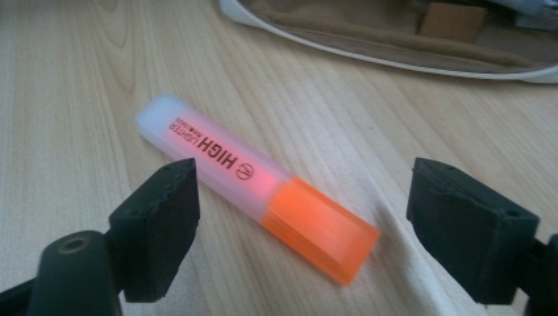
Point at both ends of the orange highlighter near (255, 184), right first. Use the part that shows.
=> (363, 264) and (147, 104)
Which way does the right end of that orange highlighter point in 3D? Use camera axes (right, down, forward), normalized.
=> [0.78, 0.53, -0.33]
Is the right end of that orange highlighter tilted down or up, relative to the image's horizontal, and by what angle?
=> 37 degrees down
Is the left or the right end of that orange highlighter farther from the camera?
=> the left end
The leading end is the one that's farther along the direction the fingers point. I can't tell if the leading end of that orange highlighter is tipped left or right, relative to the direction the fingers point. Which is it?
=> left
